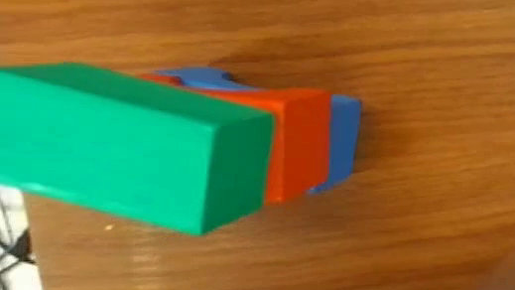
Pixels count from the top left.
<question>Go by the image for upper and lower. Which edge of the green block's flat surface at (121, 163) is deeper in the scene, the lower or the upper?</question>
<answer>The lower edge.</answer>
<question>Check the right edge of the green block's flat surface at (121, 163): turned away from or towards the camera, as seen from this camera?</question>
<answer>Towards the camera.</answer>
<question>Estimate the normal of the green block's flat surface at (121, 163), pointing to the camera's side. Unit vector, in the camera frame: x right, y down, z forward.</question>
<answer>x=-0.51, y=0.17, z=-0.85</answer>
